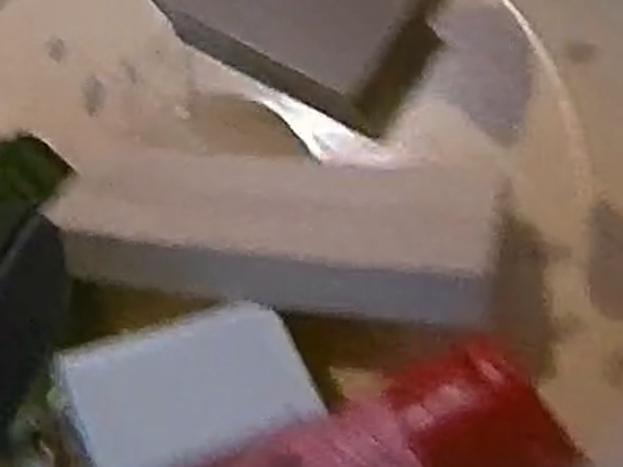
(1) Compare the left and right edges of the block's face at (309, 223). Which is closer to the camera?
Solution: Right.
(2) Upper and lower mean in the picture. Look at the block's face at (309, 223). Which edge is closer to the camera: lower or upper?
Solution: Lower.
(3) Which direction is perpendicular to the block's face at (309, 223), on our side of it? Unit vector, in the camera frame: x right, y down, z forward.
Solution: x=-0.18, y=-0.61, z=-0.77
